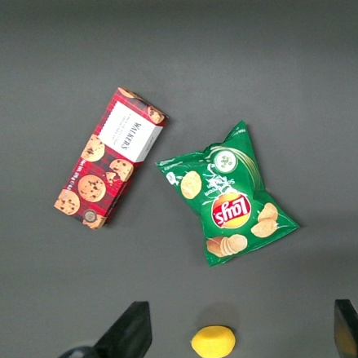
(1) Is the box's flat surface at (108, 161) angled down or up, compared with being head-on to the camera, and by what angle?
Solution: Down by 8°
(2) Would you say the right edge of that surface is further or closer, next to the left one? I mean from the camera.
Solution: Closer
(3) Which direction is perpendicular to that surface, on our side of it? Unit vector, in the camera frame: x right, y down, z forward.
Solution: [-0.22, 0.17, -0.96]
